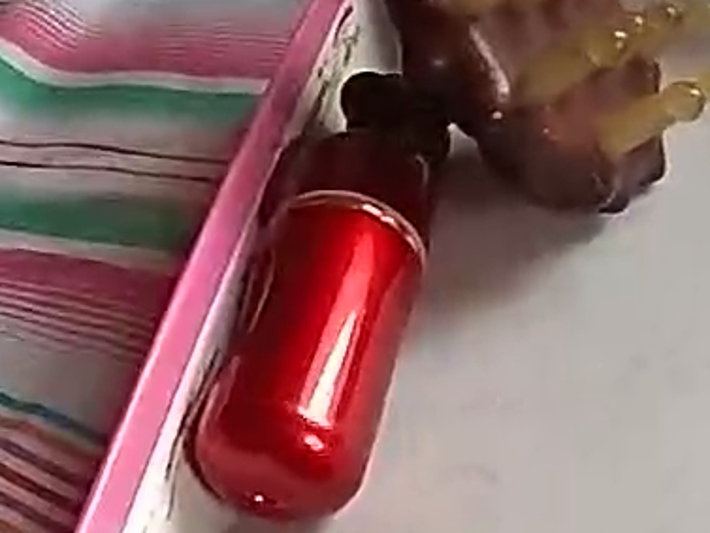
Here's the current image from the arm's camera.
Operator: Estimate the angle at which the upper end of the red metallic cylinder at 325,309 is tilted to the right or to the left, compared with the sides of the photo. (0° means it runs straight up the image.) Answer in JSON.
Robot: {"direction": "right", "degrees": 16}
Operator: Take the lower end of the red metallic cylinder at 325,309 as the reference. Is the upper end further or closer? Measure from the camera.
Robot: further
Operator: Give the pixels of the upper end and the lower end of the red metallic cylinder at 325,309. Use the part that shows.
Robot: 386,102 and 265,518
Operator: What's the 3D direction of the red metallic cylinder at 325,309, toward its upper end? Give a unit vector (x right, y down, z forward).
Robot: [0.21, -0.73, 0.65]
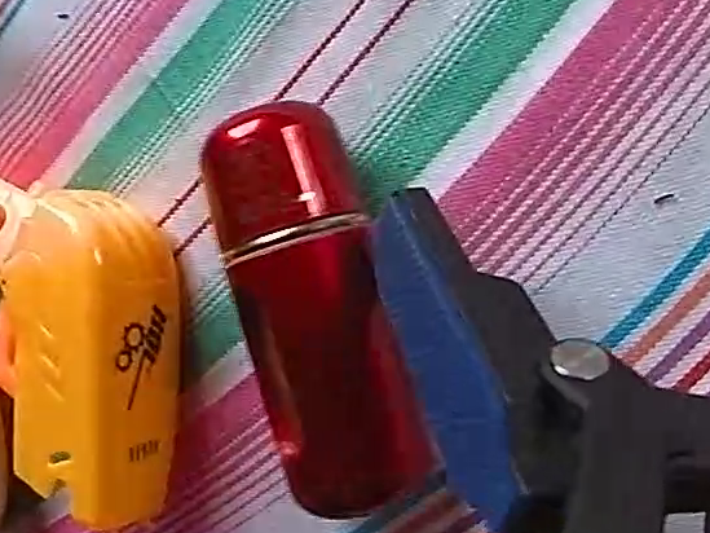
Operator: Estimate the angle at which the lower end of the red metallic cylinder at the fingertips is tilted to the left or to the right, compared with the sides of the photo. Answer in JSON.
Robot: {"direction": "right", "degrees": 14}
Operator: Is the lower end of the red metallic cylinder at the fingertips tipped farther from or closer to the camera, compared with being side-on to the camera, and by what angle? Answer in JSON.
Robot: {"direction": "none", "degrees": 0}
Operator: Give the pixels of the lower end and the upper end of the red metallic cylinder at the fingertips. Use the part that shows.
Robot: 361,514 and 262,105
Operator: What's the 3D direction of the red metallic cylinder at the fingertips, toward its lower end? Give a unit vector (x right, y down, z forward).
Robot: [0.26, 0.97, -0.04]
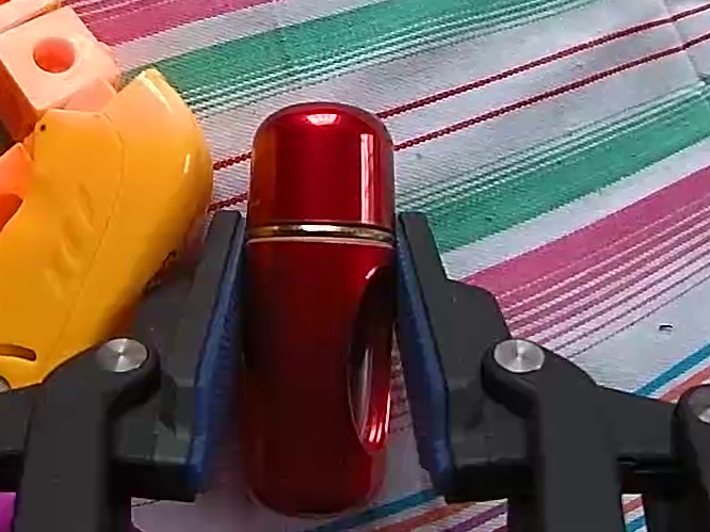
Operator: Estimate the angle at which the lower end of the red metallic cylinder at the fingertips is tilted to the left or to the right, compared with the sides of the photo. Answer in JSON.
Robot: {"direction": "left", "degrees": 3}
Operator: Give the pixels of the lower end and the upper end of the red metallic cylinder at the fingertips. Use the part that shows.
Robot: 309,517 and 331,102
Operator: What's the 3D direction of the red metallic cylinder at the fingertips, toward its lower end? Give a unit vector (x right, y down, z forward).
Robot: [-0.04, 1.00, 0.03]
